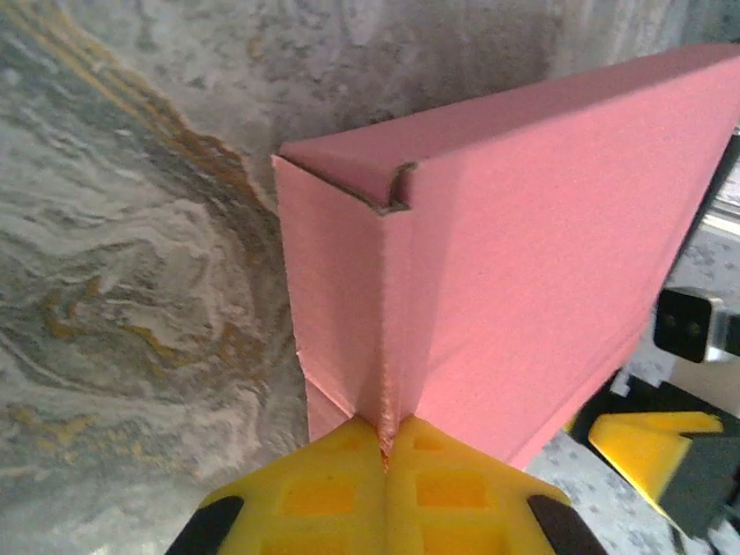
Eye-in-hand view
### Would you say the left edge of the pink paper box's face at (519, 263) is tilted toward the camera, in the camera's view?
yep

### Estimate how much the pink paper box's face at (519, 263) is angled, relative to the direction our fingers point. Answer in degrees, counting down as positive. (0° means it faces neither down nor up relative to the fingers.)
11

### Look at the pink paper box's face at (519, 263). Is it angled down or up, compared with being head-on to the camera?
down

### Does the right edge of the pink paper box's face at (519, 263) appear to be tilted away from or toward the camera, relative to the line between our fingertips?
away

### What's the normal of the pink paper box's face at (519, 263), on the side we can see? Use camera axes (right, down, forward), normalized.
x=0.66, y=0.44, z=-0.61

